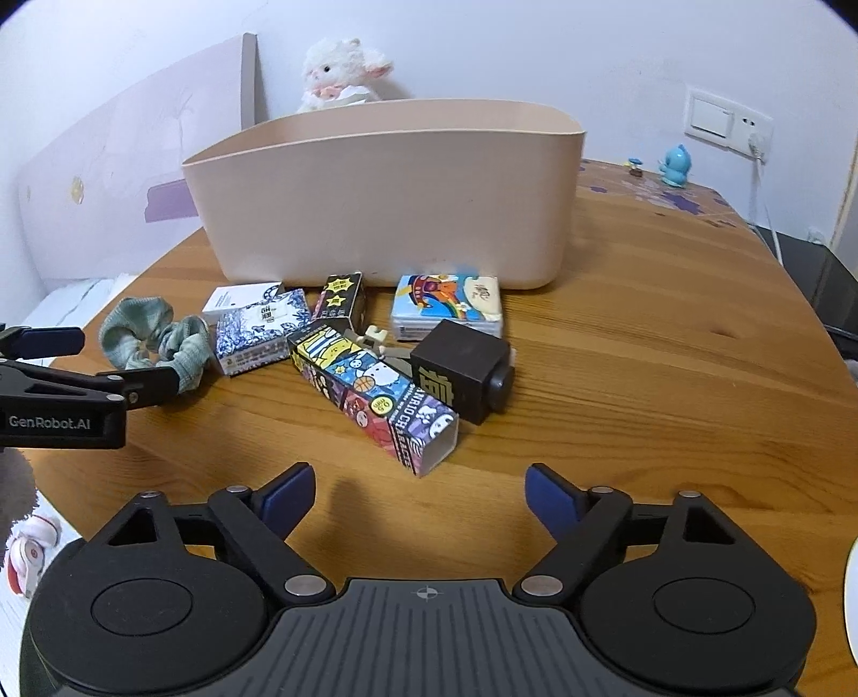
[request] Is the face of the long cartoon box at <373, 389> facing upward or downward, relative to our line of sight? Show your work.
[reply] Normal (right, down, forward): [-0.06, -0.74, -0.67]
Result: Upward.
